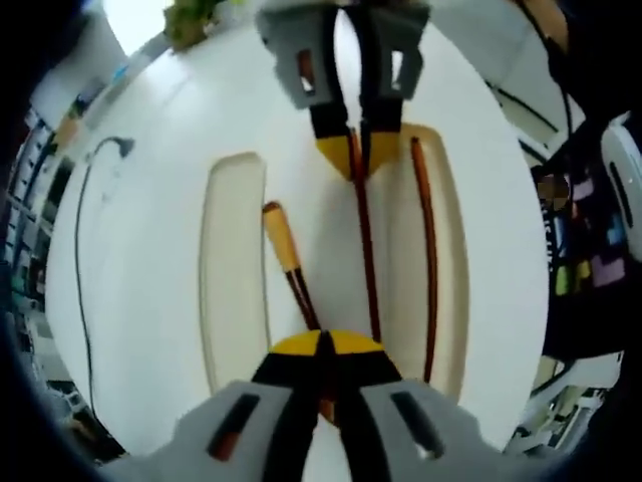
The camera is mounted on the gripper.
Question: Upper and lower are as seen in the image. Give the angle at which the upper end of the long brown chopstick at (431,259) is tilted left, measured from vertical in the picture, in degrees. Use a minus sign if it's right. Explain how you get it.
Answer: Ends: upper (413,138); lower (426,381)
Result: 3

